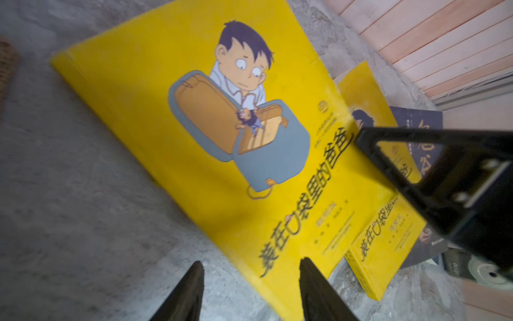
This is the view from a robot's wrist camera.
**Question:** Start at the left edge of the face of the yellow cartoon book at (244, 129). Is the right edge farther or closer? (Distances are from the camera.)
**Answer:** farther

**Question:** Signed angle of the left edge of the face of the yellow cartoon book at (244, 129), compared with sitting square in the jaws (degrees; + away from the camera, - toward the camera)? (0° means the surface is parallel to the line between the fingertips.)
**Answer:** -23

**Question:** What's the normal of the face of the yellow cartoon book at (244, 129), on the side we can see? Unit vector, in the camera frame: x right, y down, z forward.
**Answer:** x=0.41, y=-0.03, z=-0.91

